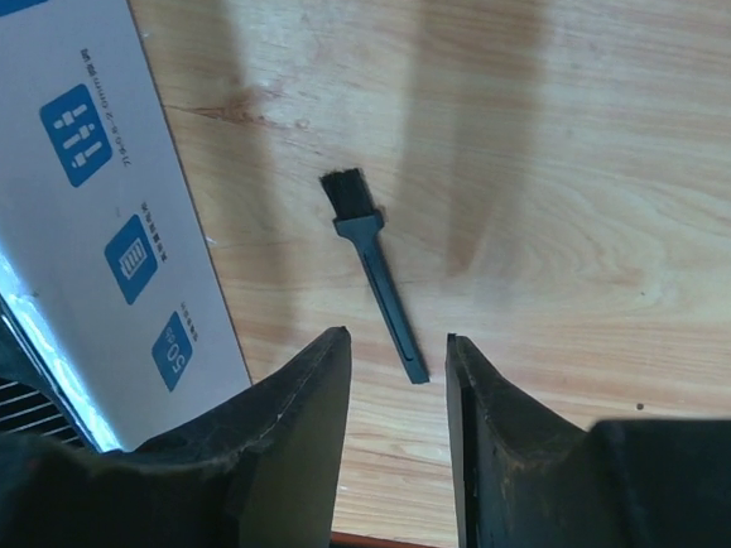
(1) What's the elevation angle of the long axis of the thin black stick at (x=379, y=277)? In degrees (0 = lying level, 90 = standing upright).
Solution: 1°.
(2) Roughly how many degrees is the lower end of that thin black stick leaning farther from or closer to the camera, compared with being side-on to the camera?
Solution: 34° farther.
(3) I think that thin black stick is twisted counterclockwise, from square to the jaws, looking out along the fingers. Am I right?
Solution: Yes.
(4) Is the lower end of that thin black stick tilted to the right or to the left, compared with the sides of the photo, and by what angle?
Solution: 21° right.
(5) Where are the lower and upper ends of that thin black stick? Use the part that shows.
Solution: (x=421, y=384) and (x=337, y=169)
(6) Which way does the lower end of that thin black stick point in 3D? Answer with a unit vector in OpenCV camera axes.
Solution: [0.32, 0.79, 0.53]
